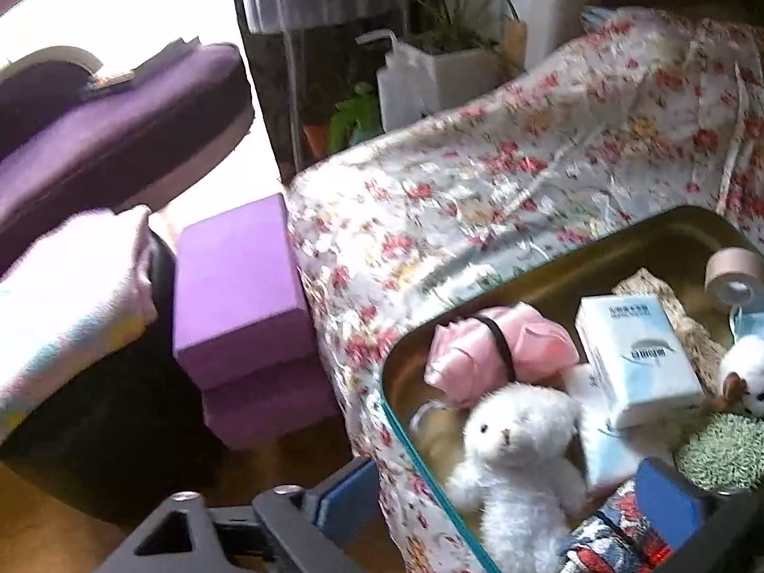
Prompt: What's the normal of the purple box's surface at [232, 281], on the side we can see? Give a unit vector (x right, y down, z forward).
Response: [-0.16, -0.66, -0.73]

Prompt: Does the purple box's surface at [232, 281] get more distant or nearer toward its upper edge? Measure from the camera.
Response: more distant

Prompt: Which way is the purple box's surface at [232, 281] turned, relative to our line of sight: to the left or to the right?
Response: to the left

